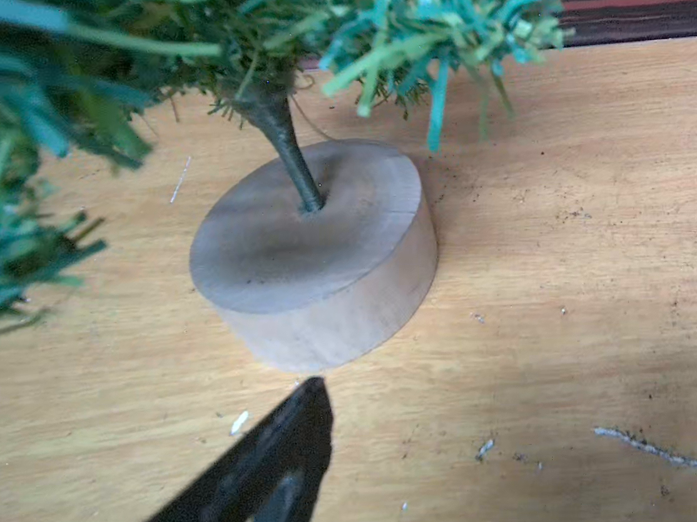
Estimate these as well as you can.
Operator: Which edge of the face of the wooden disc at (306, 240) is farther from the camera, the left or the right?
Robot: the left edge
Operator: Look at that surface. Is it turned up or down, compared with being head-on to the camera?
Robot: up
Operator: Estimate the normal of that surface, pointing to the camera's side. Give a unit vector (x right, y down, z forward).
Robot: [-0.31, -0.61, -0.73]
